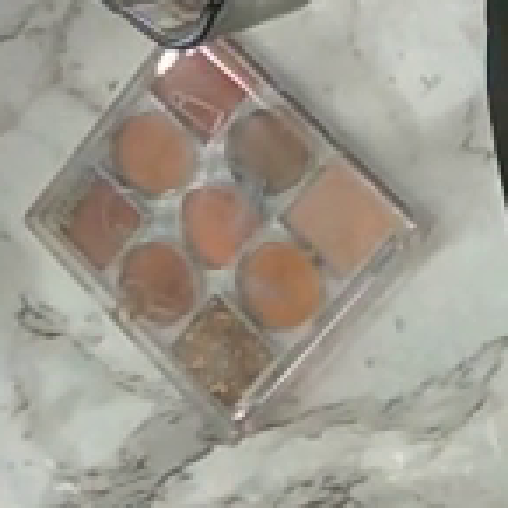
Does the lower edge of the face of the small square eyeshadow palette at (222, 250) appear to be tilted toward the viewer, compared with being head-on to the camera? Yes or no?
no

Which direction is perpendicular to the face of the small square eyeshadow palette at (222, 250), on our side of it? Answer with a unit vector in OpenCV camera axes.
(-0.32, 0.31, -0.89)

